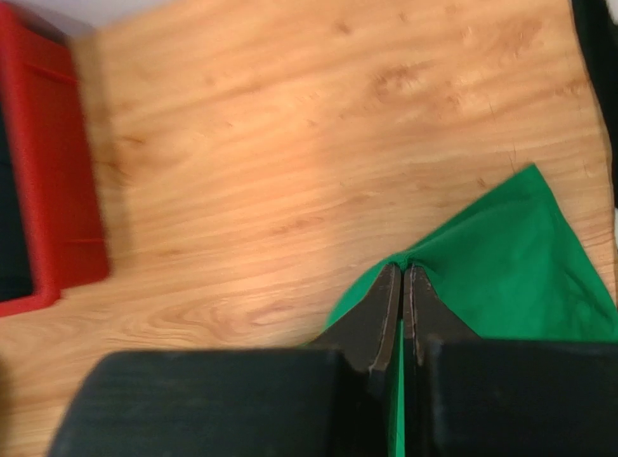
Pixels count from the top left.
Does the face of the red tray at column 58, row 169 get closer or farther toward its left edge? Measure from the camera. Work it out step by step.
Normal (right, down, forward): [0.95, -0.20, -0.24]
Result: Closer.
